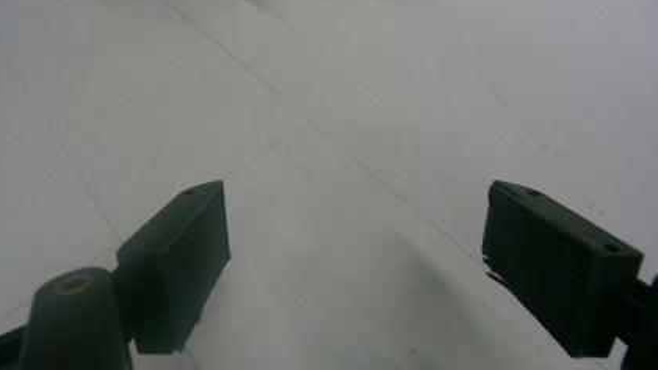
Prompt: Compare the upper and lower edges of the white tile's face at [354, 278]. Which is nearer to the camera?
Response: Lower

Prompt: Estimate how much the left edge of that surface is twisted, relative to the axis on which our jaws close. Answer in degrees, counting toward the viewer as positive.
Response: 1

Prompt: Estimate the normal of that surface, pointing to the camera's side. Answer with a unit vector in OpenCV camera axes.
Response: [0.04, -0.55, -0.83]

